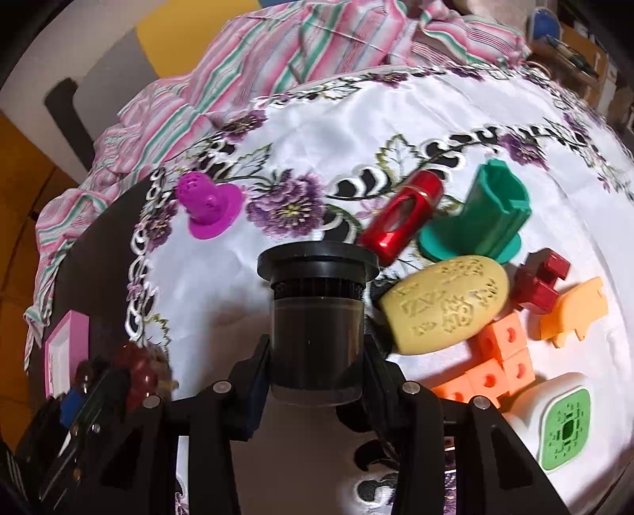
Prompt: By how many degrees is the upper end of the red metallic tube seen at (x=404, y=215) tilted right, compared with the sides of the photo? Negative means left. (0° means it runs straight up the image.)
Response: 39

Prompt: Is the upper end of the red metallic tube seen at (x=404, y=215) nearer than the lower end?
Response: Nope

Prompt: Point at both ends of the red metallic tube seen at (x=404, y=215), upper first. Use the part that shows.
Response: (x=438, y=173) and (x=369, y=256)

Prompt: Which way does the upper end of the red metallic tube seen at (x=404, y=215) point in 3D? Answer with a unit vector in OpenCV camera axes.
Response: (0.67, -0.74, 0.12)

